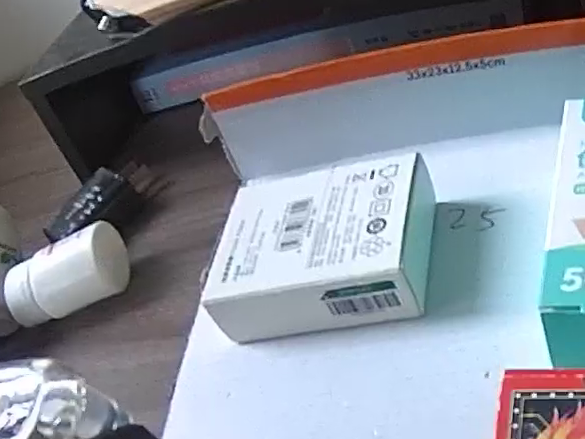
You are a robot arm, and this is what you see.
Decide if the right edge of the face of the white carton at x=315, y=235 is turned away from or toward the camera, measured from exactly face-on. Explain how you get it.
Normal (right, down, forward): x=-0.41, y=-0.69, z=-0.60
Result: toward the camera
